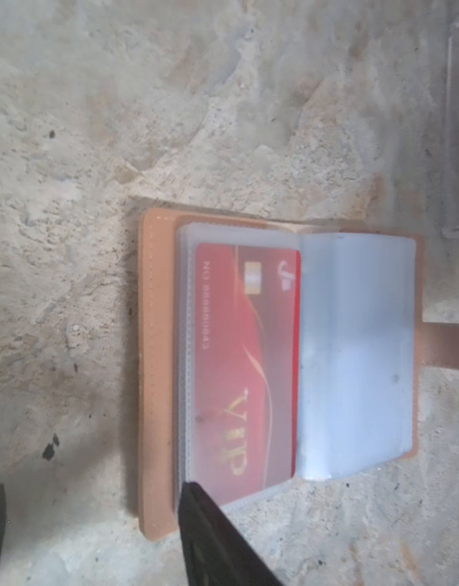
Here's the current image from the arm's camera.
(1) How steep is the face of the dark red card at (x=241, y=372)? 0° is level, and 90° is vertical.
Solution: 3 degrees
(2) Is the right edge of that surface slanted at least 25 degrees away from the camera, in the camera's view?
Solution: yep
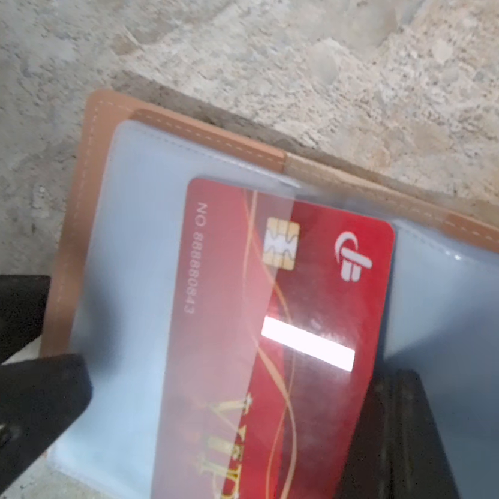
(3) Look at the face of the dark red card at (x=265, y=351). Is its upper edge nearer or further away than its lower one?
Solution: nearer
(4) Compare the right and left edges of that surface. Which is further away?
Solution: the left edge
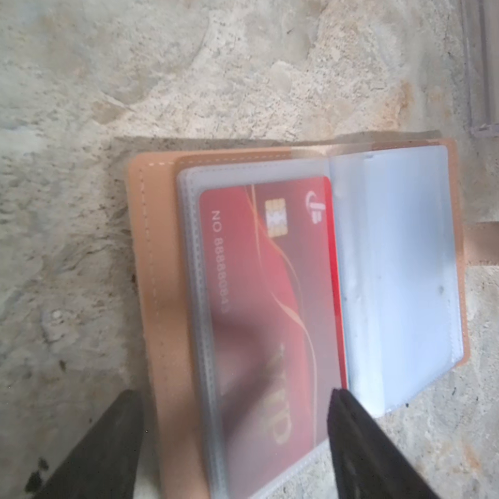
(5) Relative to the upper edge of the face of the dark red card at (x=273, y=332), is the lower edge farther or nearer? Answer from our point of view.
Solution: farther
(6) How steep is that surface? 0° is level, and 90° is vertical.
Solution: 3 degrees
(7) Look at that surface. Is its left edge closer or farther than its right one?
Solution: closer
